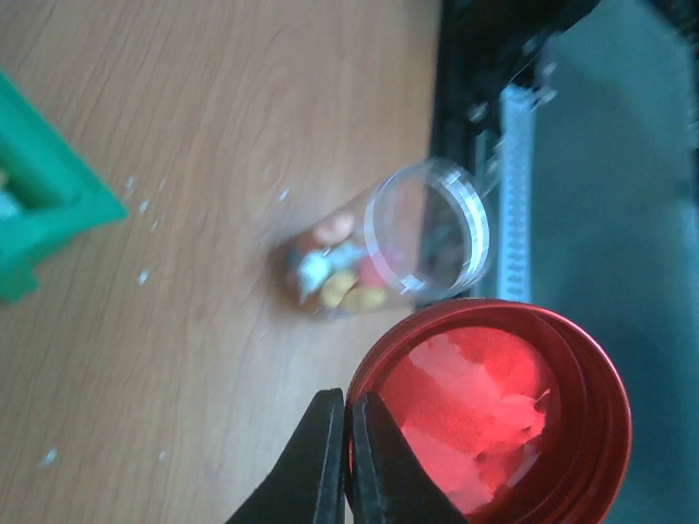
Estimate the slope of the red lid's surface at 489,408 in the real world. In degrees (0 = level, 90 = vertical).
27°
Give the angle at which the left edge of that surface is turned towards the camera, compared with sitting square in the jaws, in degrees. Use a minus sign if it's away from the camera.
7
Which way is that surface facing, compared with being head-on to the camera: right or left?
Right
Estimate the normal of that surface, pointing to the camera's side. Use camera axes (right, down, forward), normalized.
x=0.12, y=0.00, z=-0.99
